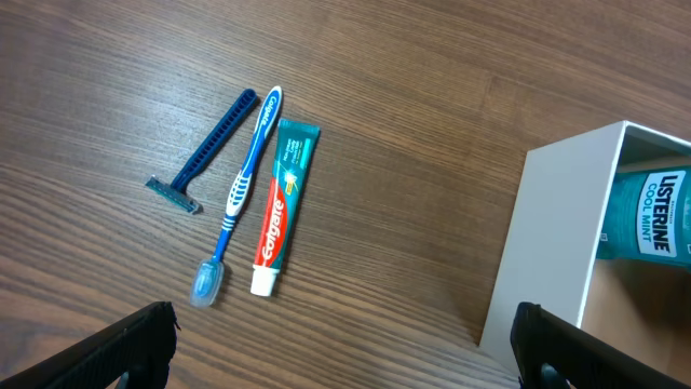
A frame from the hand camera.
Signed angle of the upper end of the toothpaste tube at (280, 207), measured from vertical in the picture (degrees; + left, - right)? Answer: -13
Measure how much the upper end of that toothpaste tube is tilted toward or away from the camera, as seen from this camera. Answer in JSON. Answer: {"direction": "away", "degrees": 8}
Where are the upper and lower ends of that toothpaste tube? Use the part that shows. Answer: (300, 122) and (261, 295)
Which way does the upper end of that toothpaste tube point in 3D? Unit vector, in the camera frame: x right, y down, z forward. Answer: [0.18, -0.96, 0.19]
